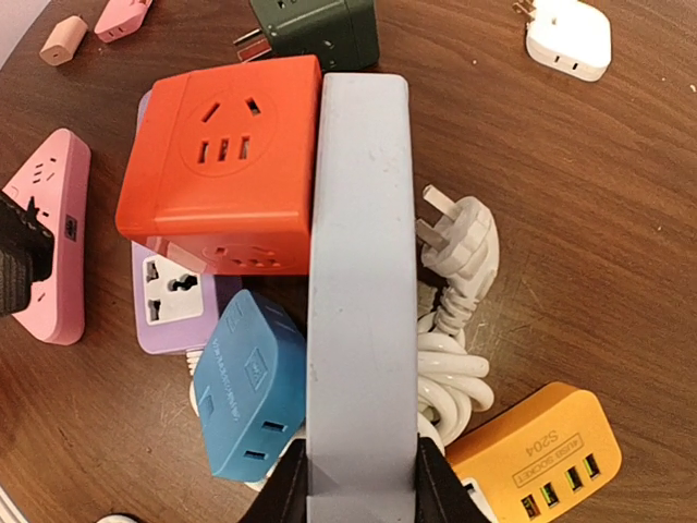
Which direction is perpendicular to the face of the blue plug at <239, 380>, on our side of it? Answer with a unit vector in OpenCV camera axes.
(-0.72, -0.41, -0.56)
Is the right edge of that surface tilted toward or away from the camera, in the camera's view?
toward the camera
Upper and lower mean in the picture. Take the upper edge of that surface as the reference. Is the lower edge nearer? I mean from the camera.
yes
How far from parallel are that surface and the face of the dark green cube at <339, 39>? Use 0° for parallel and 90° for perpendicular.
60 deg
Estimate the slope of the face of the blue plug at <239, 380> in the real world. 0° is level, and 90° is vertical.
43 deg
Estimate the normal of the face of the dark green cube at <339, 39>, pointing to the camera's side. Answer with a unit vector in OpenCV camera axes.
(0.38, 0.89, -0.25)
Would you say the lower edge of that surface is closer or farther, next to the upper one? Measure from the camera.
farther
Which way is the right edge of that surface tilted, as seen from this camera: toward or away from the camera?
away from the camera
